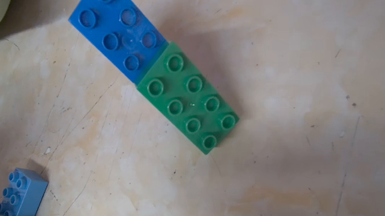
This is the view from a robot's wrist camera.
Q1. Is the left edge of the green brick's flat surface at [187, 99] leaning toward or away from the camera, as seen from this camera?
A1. toward the camera

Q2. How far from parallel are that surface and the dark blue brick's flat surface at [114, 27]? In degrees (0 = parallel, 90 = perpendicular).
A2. 4 deg

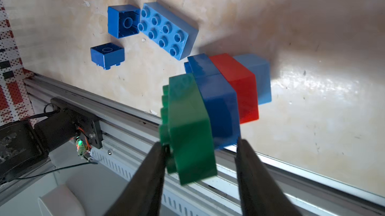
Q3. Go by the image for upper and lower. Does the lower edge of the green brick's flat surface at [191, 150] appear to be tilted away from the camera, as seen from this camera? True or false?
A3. true

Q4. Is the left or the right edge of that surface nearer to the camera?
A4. the left edge

